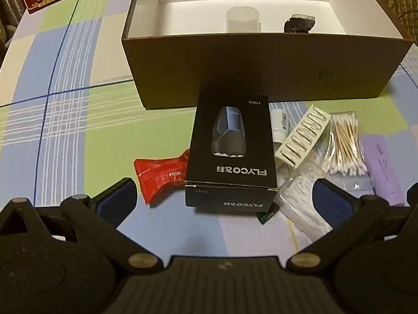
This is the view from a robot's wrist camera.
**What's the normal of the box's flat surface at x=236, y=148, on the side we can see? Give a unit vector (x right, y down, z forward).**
[0.05, -0.62, -0.78]

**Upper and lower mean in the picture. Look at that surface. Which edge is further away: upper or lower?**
The upper edge.

